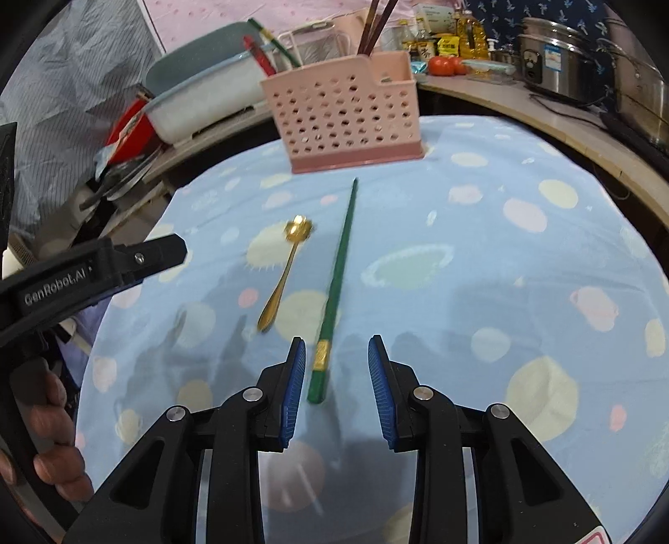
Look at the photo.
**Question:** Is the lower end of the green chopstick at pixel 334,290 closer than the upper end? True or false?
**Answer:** True.

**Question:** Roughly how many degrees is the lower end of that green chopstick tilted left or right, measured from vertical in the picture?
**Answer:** 11° left.

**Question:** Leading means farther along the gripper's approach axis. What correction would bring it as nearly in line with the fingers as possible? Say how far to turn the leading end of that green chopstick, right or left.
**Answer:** Turn it 11° left.

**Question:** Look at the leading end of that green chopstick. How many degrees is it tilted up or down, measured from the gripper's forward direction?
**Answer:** 36° up.

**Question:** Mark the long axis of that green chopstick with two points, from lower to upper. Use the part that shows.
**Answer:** 312,403 and 356,178

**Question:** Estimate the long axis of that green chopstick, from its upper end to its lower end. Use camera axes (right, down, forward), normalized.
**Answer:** x=-0.16, y=0.74, z=-0.66

